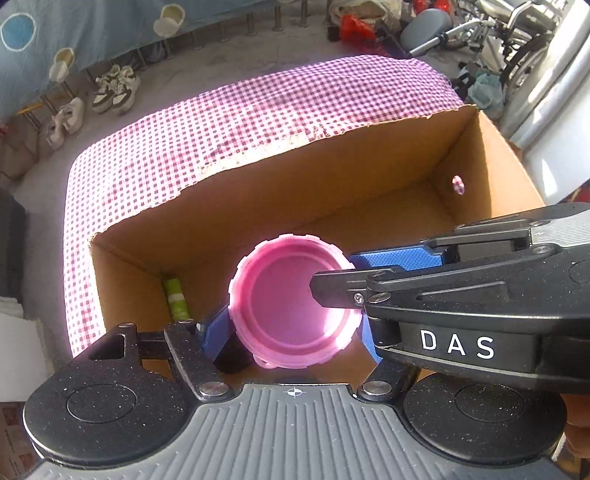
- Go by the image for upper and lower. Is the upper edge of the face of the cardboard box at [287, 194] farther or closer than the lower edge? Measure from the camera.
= Closer
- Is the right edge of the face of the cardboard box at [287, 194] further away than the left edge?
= Yes
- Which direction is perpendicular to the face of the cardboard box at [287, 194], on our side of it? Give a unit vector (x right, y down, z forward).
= x=0.38, y=0.85, z=-0.36
